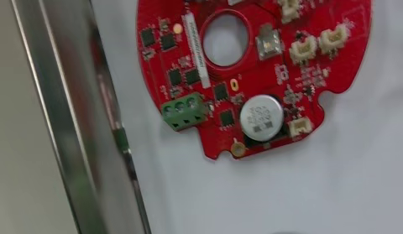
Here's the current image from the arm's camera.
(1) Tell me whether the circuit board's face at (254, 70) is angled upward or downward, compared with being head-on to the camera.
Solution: up
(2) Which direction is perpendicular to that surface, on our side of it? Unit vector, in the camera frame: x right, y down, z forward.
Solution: [-0.22, -0.09, -0.97]
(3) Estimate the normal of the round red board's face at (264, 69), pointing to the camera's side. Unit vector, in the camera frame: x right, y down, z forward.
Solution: [-0.22, -0.09, -0.97]
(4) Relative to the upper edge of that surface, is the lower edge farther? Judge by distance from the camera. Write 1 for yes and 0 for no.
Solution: 0
